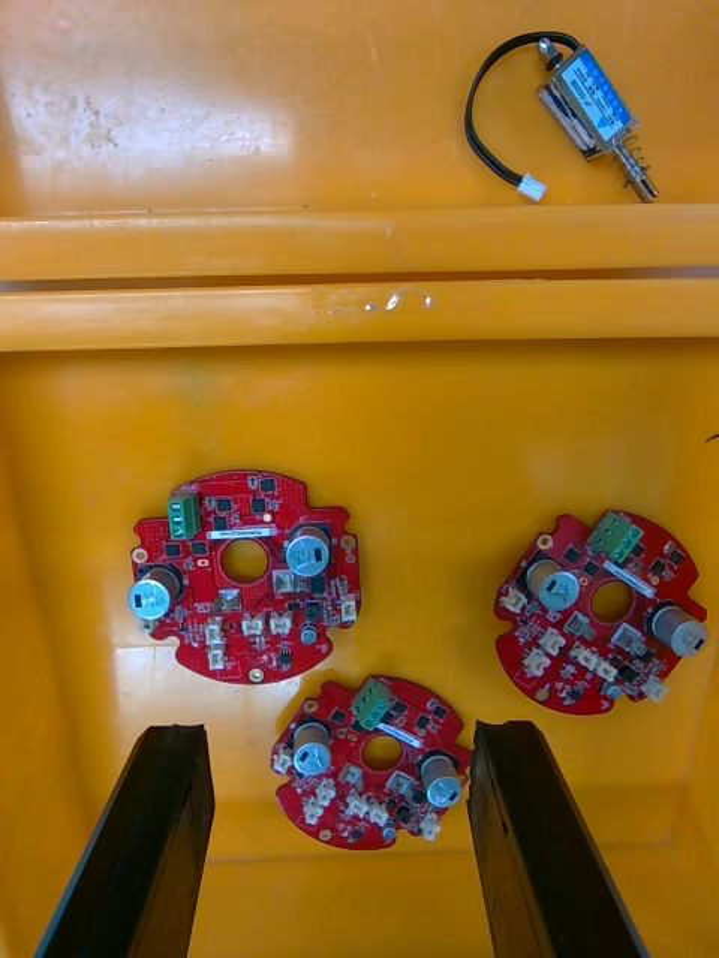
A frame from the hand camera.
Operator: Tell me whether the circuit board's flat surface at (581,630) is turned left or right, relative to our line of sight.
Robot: right
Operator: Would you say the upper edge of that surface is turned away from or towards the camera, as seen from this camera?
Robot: towards the camera
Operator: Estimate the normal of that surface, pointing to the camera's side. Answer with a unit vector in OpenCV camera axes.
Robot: (0.14, 0.25, -0.96)
